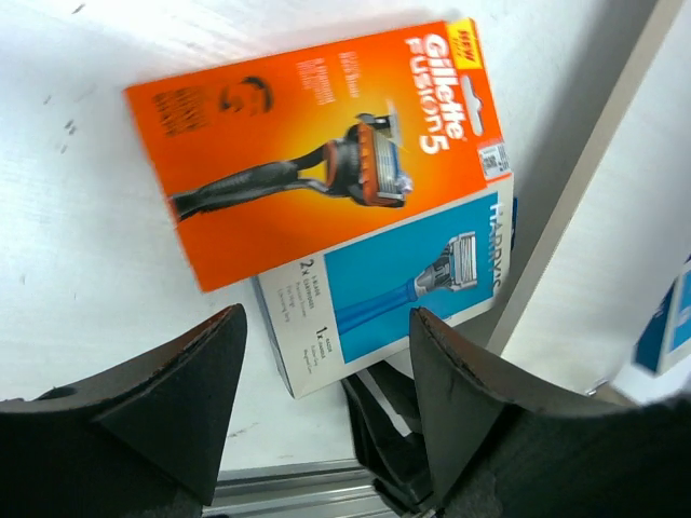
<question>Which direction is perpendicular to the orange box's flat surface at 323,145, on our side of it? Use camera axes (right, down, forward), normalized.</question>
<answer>(0.36, 0.07, -0.93)</answer>
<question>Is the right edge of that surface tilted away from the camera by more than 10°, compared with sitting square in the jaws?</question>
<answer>yes</answer>
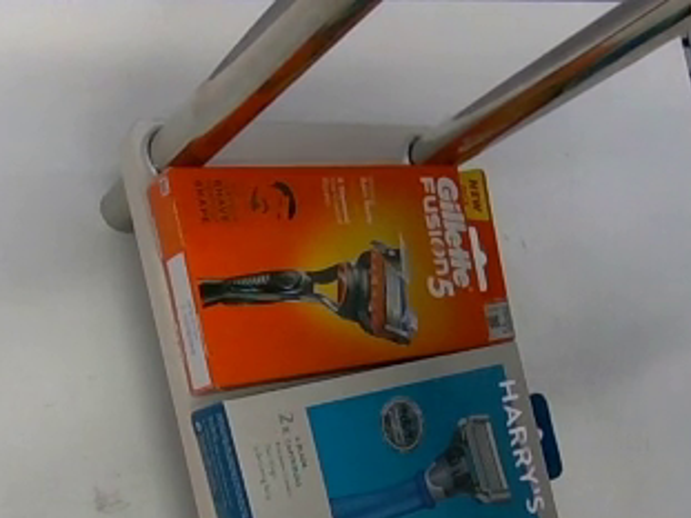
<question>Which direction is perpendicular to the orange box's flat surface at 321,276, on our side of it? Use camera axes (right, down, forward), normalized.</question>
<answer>(0.58, -0.28, -0.77)</answer>
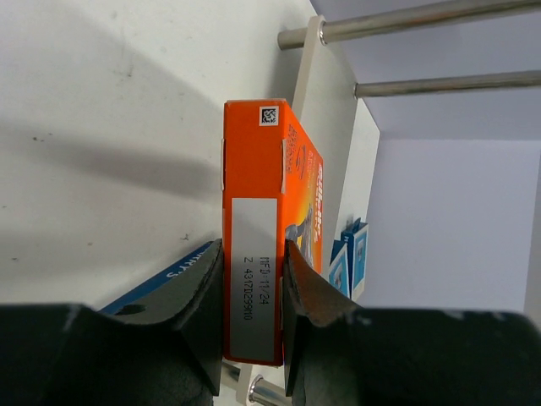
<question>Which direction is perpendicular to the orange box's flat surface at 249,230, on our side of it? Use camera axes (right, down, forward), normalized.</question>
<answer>(-0.12, 0.00, -0.99)</answer>
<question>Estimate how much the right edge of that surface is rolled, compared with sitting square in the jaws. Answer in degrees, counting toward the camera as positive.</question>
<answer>6</answer>
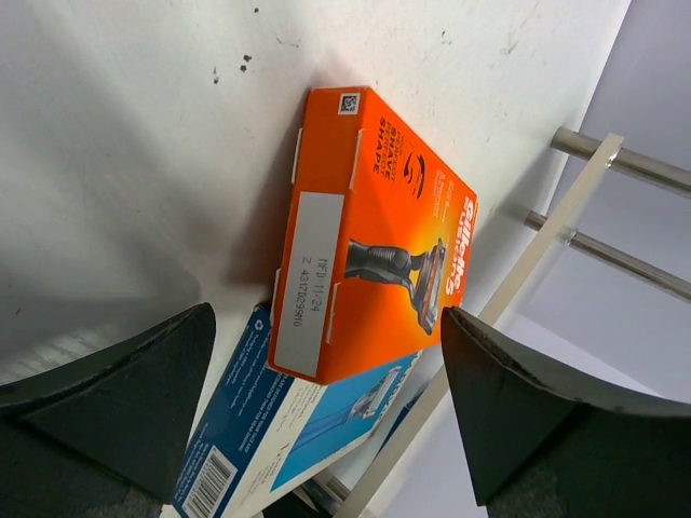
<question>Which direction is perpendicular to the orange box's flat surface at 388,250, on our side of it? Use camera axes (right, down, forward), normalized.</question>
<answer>(0.87, 0.15, -0.47)</answer>
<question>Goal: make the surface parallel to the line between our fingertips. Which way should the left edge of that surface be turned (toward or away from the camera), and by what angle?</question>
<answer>turn it 61° away from the camera</answer>
